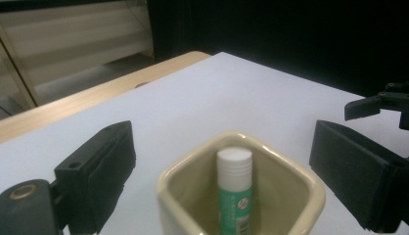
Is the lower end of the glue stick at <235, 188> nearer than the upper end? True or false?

False.

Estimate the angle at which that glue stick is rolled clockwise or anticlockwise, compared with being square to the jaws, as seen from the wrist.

Anticlockwise by 3°.

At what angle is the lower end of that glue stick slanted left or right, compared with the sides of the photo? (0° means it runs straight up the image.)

Right by 1°.

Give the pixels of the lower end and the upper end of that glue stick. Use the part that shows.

<236, 234> and <234, 147>

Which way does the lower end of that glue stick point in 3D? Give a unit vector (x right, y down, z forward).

[0.05, 0.98, 0.18]

